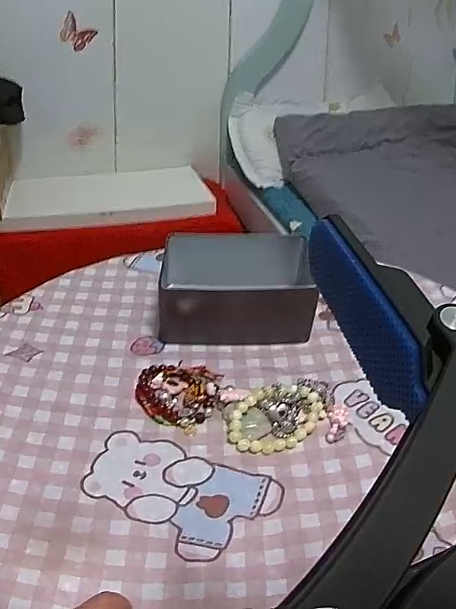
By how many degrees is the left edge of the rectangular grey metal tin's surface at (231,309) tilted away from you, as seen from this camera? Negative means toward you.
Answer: -3
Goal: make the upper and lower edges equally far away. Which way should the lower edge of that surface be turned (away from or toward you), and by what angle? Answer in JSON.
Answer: {"turn": "toward", "degrees": 39}
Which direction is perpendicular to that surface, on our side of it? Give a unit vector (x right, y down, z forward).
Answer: x=0.04, y=0.62, z=-0.78
